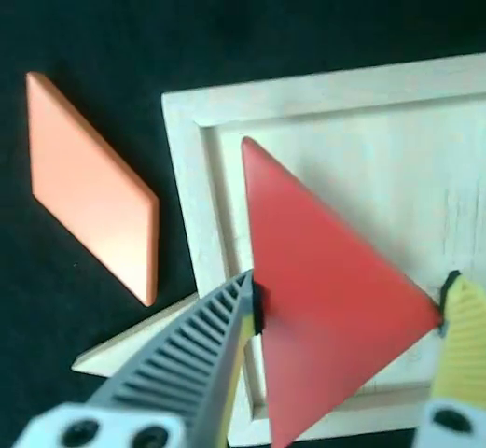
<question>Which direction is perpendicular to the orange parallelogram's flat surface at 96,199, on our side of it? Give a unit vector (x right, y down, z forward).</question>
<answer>(-0.14, 0.29, -0.95)</answer>
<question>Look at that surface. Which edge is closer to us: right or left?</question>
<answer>right</answer>
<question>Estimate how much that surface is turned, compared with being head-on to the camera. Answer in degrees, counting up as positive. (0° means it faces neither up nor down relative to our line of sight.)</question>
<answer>-15</answer>
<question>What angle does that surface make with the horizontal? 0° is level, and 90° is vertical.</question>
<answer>2°</answer>
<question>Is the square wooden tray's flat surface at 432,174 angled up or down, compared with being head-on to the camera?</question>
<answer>down</answer>
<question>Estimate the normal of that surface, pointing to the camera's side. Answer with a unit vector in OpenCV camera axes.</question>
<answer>(-0.10, 0.29, -0.95)</answer>
